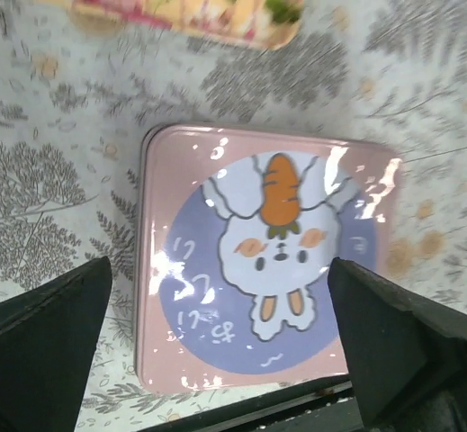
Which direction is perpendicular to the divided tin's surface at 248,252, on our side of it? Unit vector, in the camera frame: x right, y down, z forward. x=0.32, y=0.23, z=-0.92
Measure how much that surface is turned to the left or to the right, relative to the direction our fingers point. 21° right
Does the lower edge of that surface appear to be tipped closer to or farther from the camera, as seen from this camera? farther
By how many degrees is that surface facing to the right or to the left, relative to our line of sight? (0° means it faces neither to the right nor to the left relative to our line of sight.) 22° right
